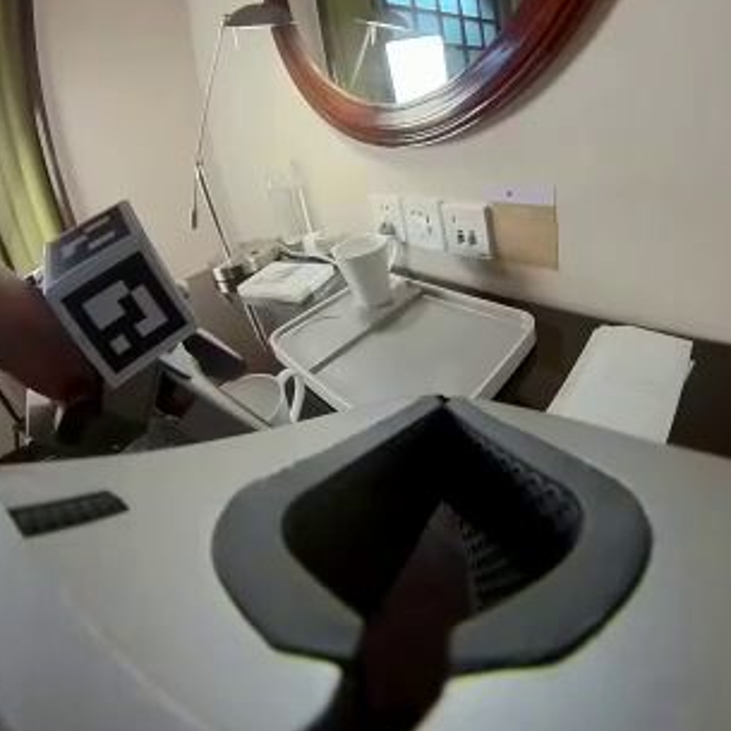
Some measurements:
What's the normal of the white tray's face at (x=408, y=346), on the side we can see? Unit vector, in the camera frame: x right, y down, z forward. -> [-0.27, -0.71, -0.65]
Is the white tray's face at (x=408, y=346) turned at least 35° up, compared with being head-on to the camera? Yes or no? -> Yes
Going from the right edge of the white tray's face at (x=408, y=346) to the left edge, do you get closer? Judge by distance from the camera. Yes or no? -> No
